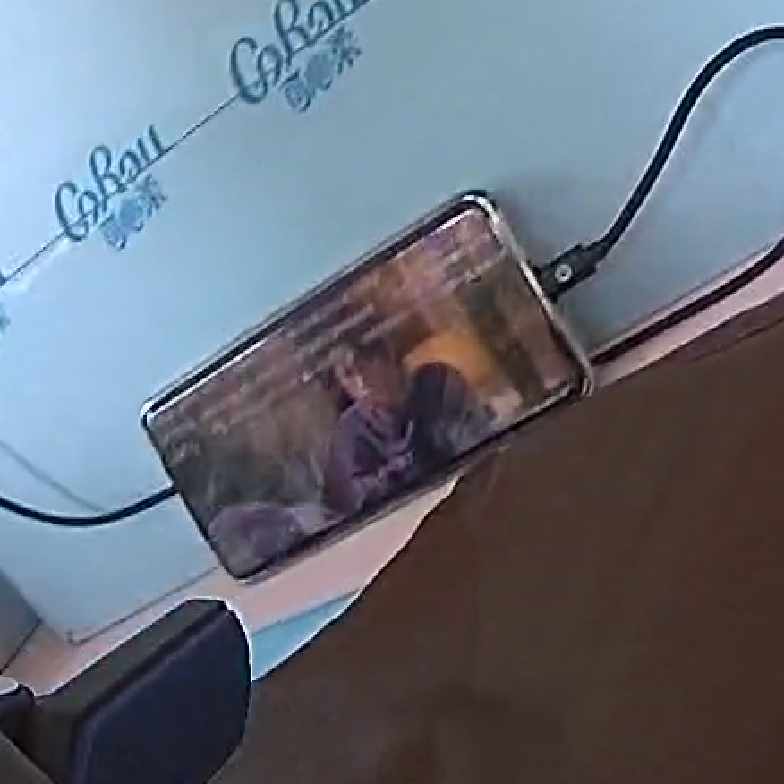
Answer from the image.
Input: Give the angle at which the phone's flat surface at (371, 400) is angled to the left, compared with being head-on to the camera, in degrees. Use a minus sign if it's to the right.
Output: 26
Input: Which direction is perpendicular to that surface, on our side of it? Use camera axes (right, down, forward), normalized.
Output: (-0.41, 0.23, -0.88)
